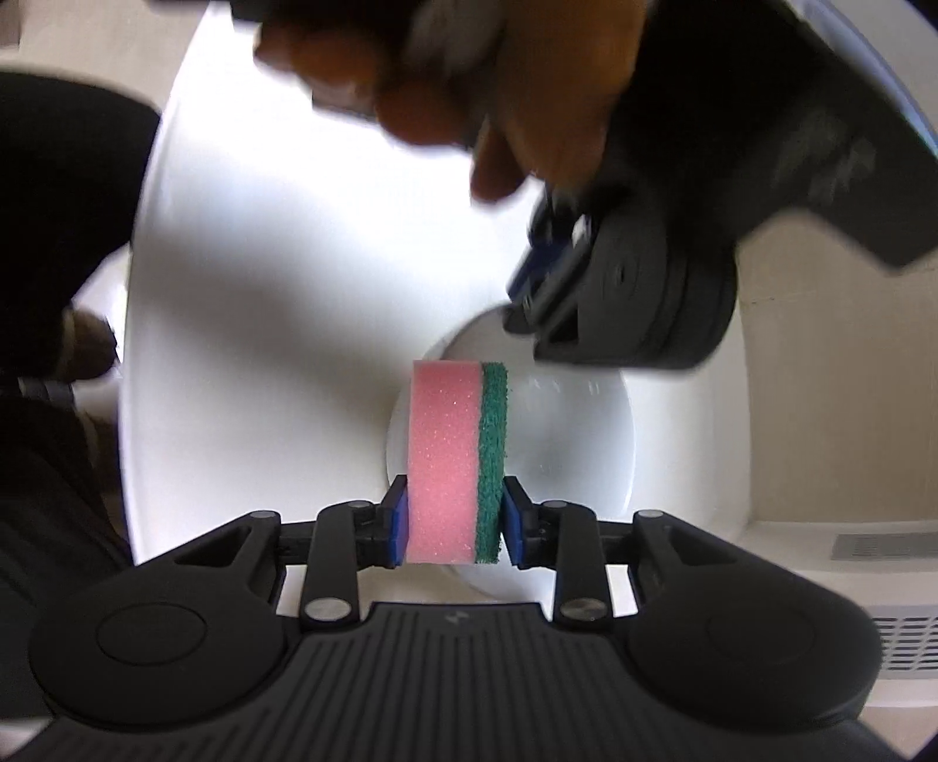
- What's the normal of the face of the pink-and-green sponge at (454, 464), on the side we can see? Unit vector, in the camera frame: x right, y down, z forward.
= (0.04, -0.17, -0.99)
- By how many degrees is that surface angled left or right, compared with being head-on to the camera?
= 0 degrees
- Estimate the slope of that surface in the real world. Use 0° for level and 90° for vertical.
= 34 degrees
